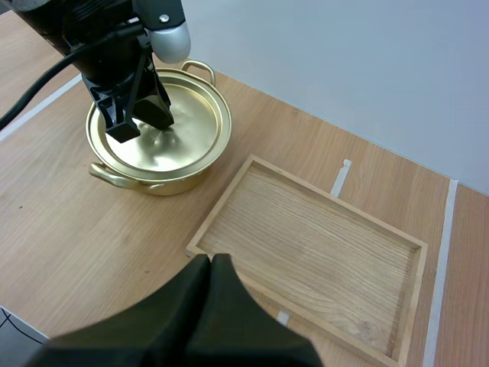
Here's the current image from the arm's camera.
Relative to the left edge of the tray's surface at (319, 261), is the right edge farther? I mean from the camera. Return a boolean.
true
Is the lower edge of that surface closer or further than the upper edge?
closer
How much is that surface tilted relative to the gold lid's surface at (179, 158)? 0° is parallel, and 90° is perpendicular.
1 deg
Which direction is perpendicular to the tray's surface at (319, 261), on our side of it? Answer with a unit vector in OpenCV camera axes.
x=0.11, y=-0.50, z=-0.86
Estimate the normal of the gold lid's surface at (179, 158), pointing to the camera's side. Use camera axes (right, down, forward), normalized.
x=0.13, y=-0.51, z=-0.85
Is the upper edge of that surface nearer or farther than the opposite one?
farther
